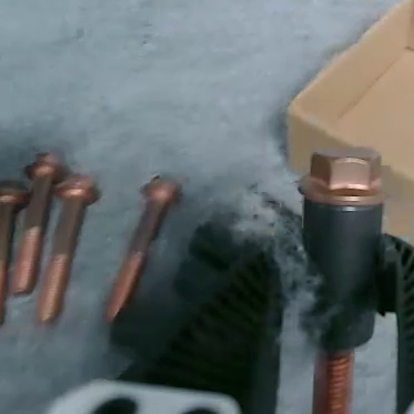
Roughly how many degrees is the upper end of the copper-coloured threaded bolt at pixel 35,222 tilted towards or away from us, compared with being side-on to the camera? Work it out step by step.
Ends: upper 49,153; lower 22,293
Axis, lower to upper (right, down, forward): x=-0.02, y=-0.87, z=0.49
Result: Away by 28°.

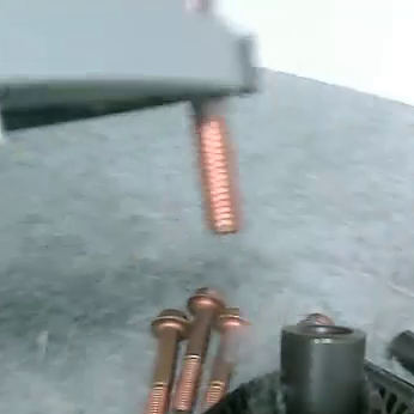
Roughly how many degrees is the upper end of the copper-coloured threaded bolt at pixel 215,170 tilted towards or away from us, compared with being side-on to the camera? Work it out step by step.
Ends: upper 206,103; lower 224,233
Axis, lower to upper (right, down, forward): x=-0.11, y=-0.99, z=0.04
Result: Away by 6°.

